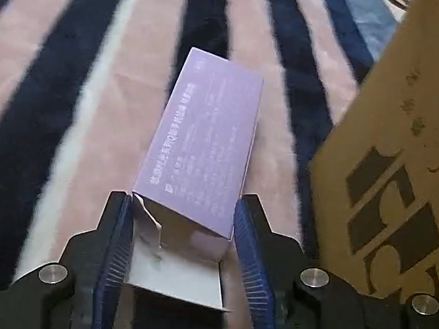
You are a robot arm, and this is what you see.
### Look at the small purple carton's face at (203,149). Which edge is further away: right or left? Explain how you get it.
Normal (right, down, forward): (0.39, -0.53, -0.75)
Result: right

